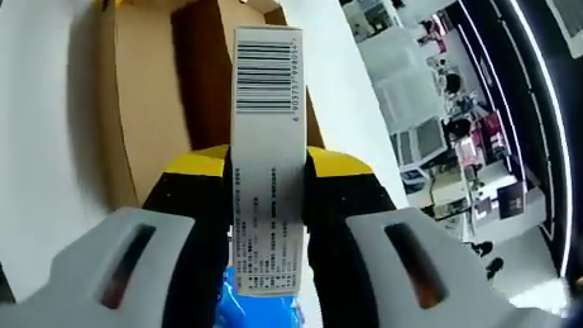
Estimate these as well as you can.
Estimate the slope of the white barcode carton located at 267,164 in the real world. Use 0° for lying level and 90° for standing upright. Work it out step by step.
Ends: upper 268,27; lower 265,296
Axis, lower to upper (right, down, forward): [0.00, -0.98, -0.18]
Up: [0.79, -0.17, -0.59]
Result: 16°
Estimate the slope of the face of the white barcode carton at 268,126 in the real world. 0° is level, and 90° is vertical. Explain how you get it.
Normal (right, down, forward): [0.20, 0.15, -0.97]
Up: [0.79, -0.17, -0.59]
Result: 45°
